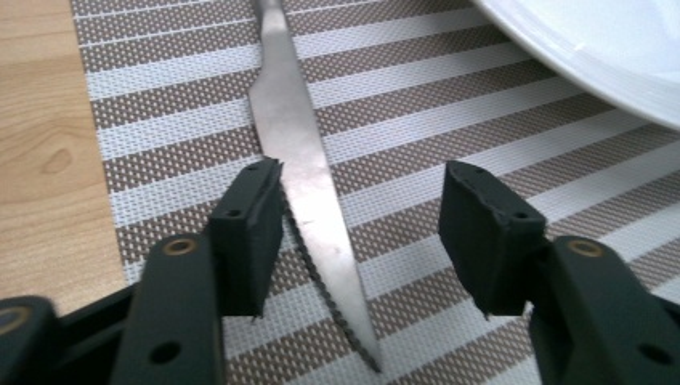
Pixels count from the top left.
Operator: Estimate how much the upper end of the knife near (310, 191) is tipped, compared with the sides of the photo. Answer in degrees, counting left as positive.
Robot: 17
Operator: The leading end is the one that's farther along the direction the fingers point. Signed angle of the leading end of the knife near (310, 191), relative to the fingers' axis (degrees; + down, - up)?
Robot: -54
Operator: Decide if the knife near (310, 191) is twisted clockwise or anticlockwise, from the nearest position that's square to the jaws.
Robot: anticlockwise
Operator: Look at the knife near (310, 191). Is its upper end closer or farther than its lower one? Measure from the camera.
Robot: farther
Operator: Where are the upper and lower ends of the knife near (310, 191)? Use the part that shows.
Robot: (252, 1) and (367, 375)
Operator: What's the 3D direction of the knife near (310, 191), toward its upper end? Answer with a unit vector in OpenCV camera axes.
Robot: [-0.31, -0.91, 0.29]
